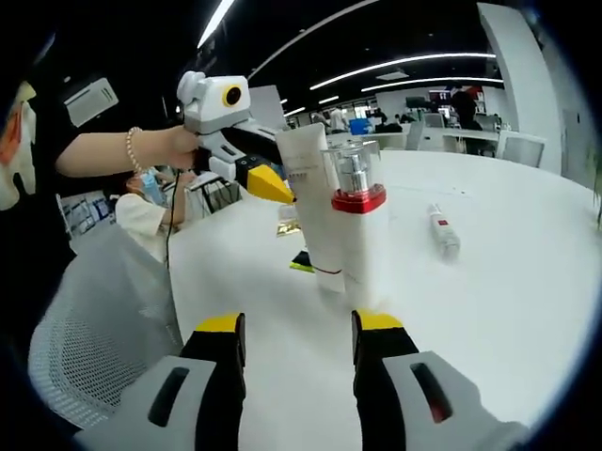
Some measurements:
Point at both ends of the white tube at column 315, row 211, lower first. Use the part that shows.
column 333, row 294 and column 294, row 128
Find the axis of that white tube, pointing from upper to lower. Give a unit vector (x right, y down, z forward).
(0.24, 0.90, 0.37)
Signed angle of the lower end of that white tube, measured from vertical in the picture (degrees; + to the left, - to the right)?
-13
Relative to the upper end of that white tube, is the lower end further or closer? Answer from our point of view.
further
